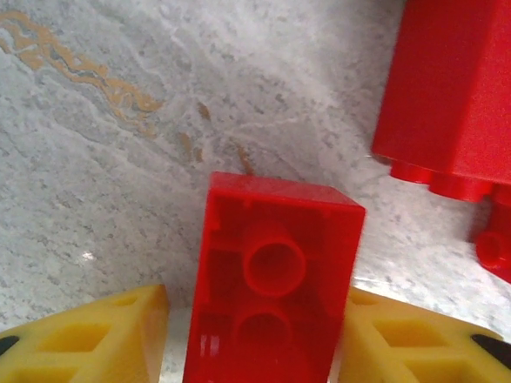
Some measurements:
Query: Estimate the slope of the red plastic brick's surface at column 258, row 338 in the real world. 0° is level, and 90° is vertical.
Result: 7°
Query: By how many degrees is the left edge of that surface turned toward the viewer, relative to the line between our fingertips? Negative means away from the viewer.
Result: 0
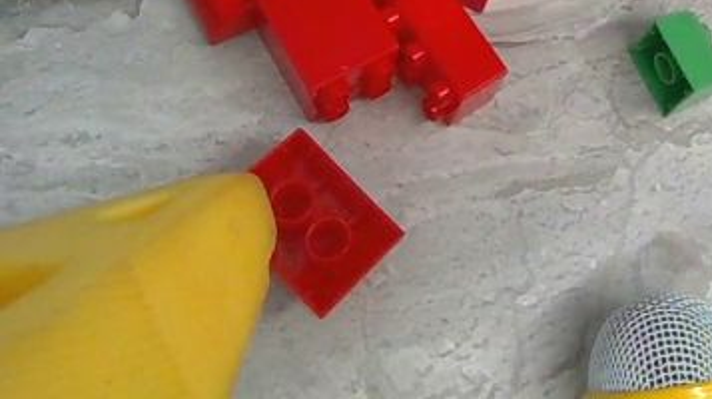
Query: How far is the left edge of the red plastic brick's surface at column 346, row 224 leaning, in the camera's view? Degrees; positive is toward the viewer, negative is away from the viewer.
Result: -4
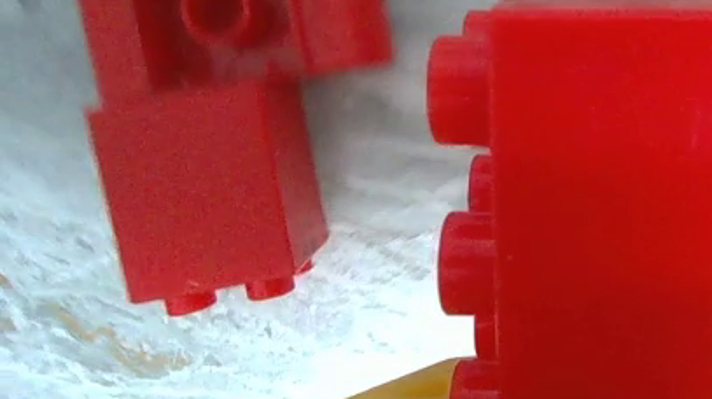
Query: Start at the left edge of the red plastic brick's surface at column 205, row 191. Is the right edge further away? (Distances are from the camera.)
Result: no
